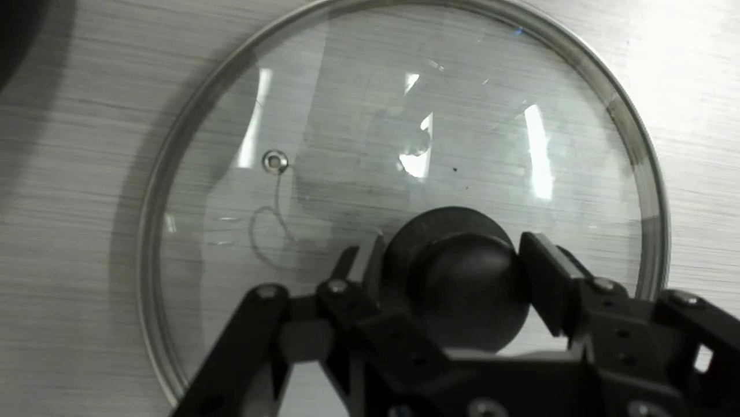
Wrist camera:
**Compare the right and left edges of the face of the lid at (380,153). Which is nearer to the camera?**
The left edge.

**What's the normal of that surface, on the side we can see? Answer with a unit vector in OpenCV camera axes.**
[0.16, 0.11, -0.98]

